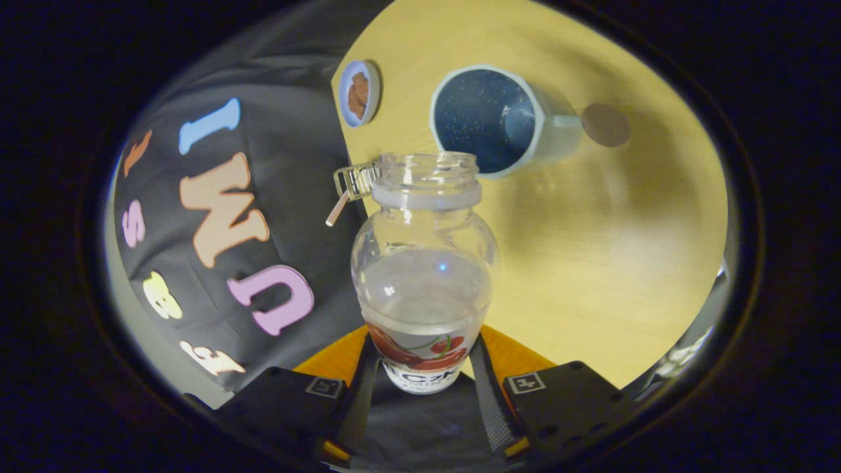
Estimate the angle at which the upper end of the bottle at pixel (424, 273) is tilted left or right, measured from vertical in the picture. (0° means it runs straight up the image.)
0°
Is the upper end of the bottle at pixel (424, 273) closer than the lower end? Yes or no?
yes
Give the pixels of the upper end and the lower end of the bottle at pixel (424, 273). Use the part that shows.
(424, 151) and (424, 394)
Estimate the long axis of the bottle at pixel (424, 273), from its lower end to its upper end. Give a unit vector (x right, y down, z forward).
[0.00, -0.99, -0.15]
